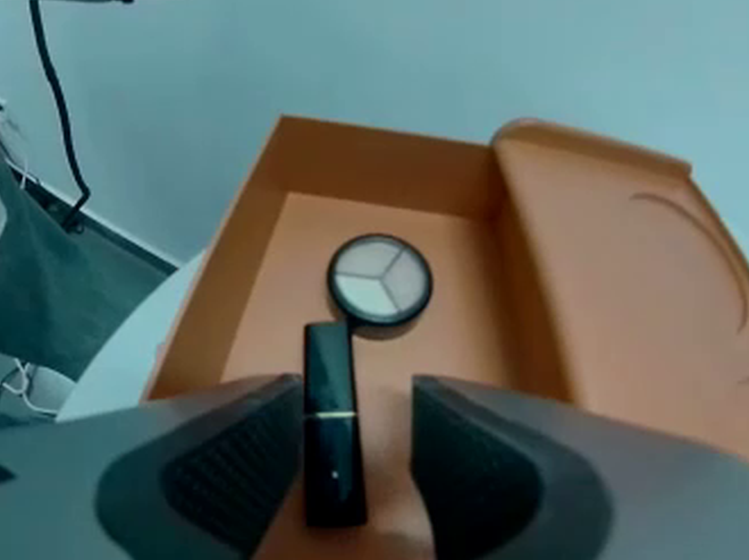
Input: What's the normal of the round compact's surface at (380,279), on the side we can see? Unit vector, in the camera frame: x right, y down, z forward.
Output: [0.13, -0.53, -0.84]
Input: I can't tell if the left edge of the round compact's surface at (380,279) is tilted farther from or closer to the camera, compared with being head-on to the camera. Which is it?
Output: closer
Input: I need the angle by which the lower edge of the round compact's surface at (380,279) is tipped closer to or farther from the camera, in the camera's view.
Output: closer by 32°
